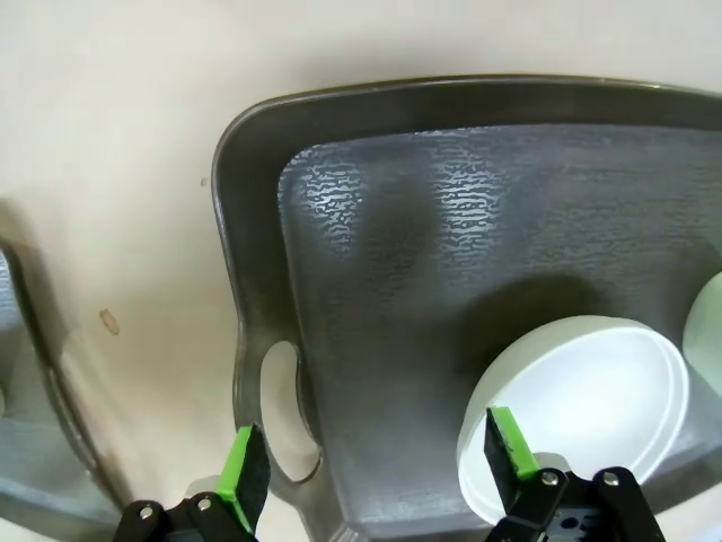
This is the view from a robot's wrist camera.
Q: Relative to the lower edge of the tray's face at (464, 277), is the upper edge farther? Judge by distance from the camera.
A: No.
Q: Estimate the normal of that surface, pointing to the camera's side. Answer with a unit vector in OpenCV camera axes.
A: (-0.02, 0.31, -0.95)
